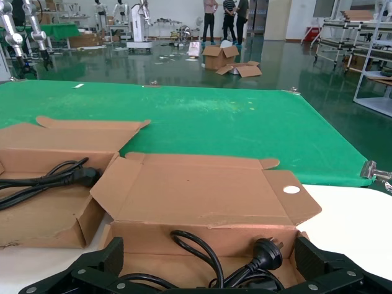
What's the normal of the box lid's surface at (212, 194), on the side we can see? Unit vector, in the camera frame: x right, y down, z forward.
x=0.01, y=-0.93, z=-0.38
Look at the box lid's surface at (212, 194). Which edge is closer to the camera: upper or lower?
Lower
